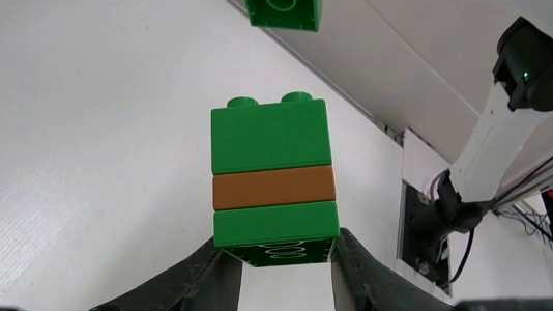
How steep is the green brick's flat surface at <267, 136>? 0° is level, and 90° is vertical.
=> 44 deg
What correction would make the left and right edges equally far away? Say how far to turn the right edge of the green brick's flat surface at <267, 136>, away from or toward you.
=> turn it 7 deg away from me
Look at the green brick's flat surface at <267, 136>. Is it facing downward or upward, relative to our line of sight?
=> up
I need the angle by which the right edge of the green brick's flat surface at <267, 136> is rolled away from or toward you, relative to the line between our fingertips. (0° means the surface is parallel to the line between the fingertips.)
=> 2 deg toward
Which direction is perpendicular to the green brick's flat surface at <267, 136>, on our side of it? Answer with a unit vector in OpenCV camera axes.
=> x=-0.09, y=-0.35, z=-0.93
